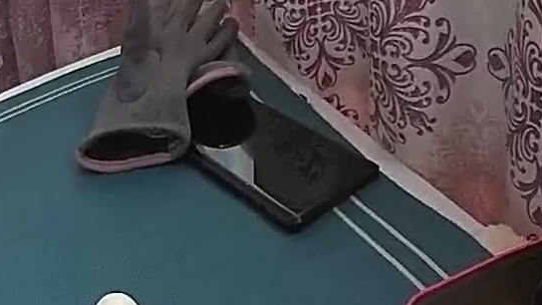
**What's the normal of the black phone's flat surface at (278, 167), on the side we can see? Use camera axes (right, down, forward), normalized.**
(-0.10, -0.83, -0.55)

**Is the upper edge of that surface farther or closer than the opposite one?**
Farther.

